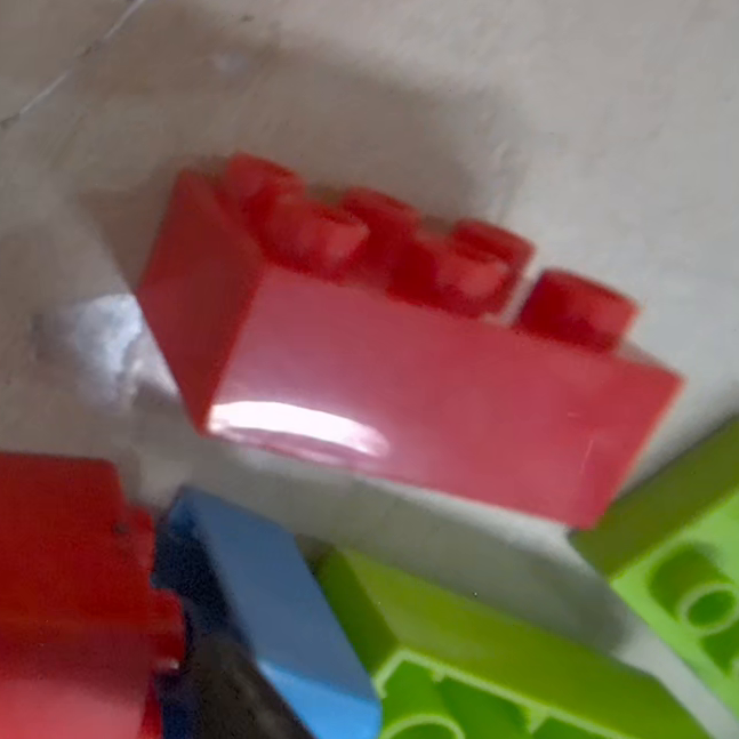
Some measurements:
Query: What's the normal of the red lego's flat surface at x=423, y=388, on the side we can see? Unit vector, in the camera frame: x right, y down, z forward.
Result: [0.41, 0.47, -0.78]
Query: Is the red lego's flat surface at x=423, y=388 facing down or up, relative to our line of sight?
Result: down
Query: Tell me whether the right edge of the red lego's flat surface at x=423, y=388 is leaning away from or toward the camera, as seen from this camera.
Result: away
